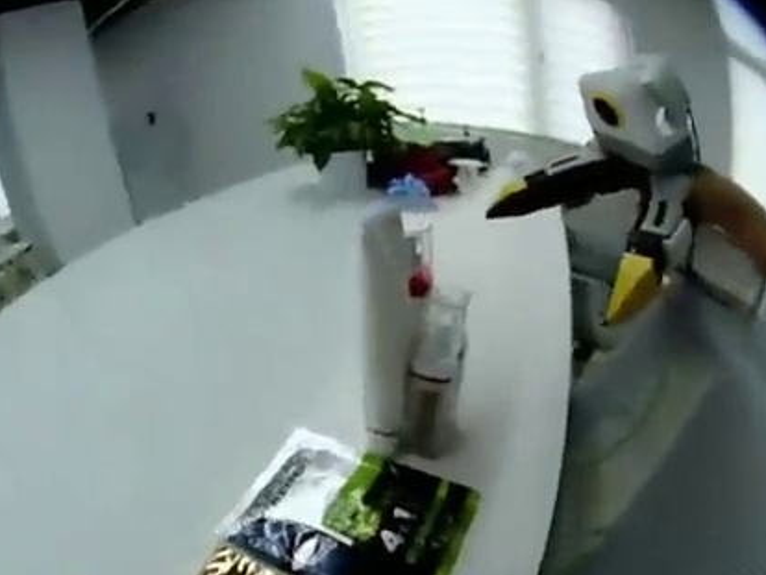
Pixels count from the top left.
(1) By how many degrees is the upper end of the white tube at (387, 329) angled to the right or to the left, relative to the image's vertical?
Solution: Right by 1 degree
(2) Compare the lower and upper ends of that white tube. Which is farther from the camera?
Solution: Lower
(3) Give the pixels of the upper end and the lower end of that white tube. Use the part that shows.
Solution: (386, 207) and (381, 451)
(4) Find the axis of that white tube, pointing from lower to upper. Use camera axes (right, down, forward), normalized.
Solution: [0.01, -0.91, -0.41]
